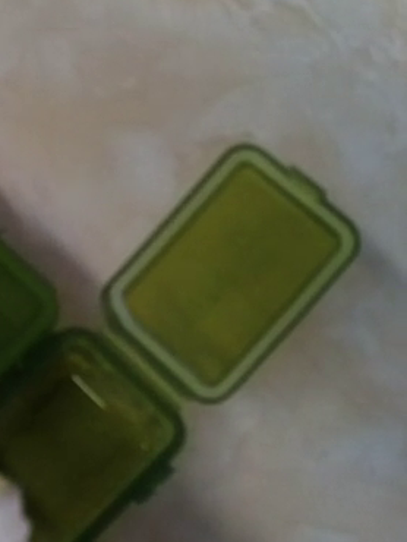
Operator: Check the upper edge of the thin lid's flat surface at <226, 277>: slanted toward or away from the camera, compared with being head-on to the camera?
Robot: away from the camera
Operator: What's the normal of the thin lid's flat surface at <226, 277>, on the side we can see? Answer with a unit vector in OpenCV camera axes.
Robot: (0.03, -0.16, -0.99)
